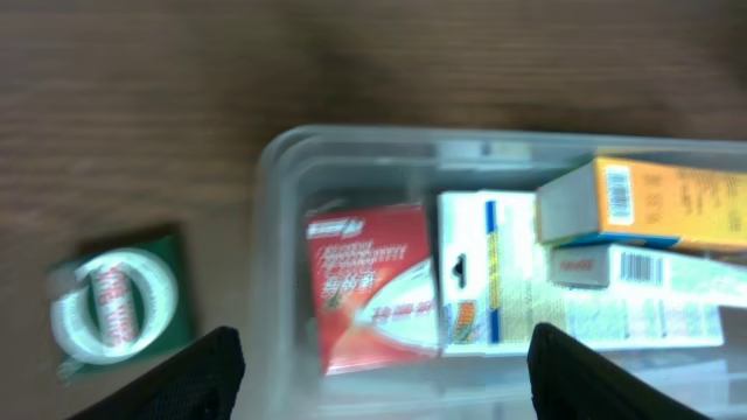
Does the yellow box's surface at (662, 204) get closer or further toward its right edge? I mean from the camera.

Further

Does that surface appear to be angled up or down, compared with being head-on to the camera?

Up

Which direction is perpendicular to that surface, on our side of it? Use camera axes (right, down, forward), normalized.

x=0.15, y=-0.15, z=-0.98

